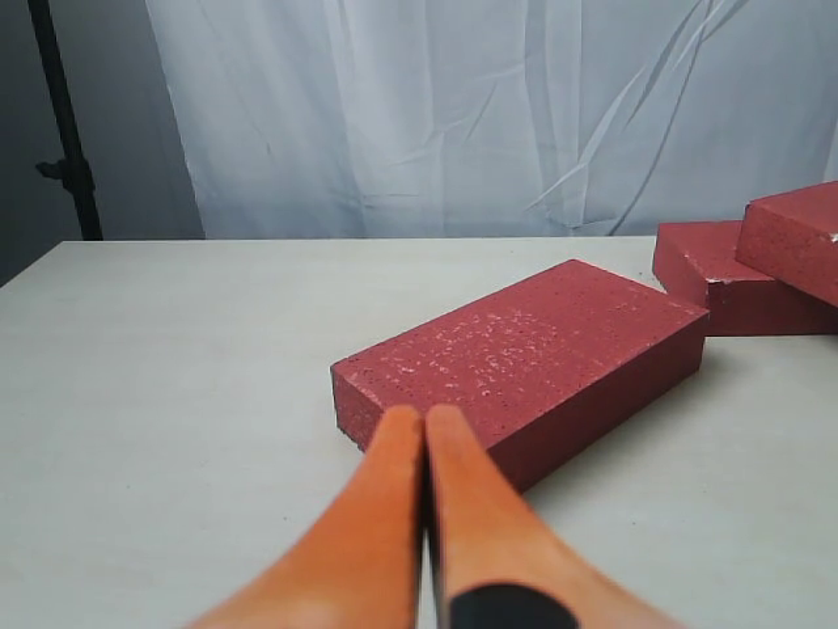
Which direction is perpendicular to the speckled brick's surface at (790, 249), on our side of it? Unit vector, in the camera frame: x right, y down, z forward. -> x=-0.92, y=0.22, z=-0.31
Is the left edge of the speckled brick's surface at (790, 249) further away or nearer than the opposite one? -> Further away.
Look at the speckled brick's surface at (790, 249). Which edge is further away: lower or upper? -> The lower edge.
